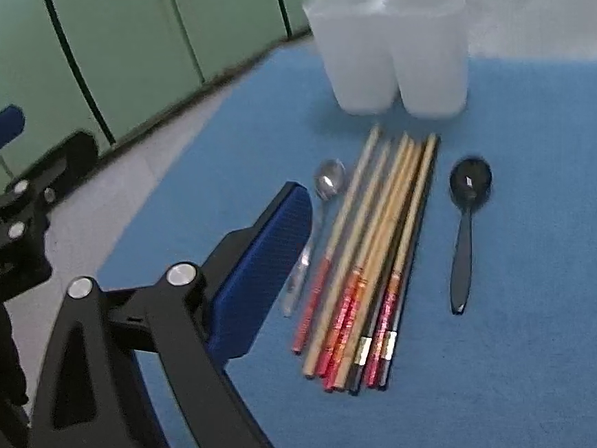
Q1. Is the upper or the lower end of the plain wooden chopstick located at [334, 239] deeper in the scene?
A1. upper

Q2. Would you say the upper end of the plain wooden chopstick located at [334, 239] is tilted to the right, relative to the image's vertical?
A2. yes

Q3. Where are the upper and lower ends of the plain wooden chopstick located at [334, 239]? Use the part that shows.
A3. [377, 124] and [296, 353]

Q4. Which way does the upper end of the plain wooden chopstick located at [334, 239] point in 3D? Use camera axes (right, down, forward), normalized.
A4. [0.37, -0.80, 0.47]

